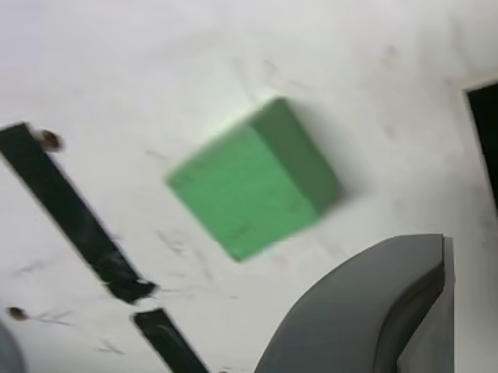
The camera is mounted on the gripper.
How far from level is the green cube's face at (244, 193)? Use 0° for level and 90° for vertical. 3 degrees
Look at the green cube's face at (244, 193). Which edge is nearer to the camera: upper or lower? upper
